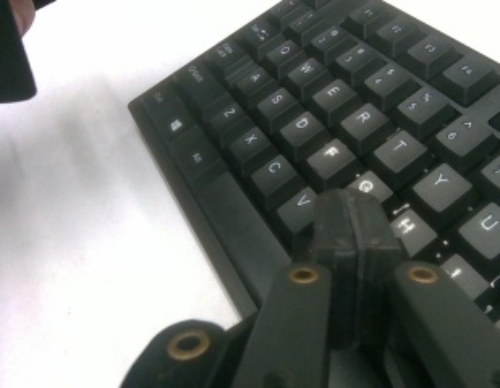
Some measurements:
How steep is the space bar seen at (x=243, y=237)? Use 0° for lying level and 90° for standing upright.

0 degrees

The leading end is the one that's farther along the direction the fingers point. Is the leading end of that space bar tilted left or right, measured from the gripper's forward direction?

Left

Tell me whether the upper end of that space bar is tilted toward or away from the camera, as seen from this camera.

Away

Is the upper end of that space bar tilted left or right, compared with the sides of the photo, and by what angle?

Left by 32 degrees

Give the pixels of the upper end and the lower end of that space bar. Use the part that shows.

(x=208, y=181) and (x=278, y=293)

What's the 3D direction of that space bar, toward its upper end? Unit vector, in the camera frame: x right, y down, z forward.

x=-0.46, y=-0.66, z=0.60

